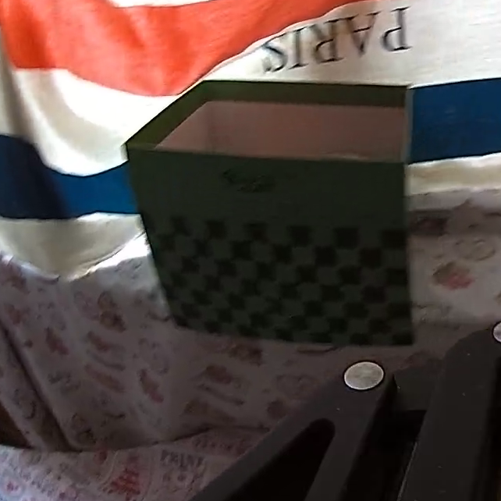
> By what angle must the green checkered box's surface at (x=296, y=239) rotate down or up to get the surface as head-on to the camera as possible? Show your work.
Normal (right, down, forward): x=-0.29, y=0.59, z=-0.76
Result: Turn it up by 35°
